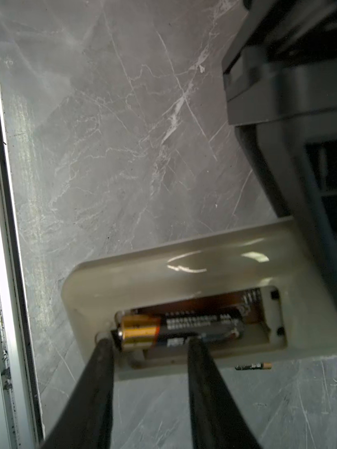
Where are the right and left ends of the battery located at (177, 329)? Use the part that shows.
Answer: (244, 323) and (112, 334)
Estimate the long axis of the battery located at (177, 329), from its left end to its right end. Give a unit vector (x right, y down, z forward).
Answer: x=1.00, y=-0.09, z=0.01
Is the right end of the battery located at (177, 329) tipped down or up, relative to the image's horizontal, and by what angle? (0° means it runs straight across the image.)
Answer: 5 deg up
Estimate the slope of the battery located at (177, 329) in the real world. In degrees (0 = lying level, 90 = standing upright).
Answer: 15 deg
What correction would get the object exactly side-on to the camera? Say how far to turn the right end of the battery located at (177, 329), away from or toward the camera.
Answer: 0 deg
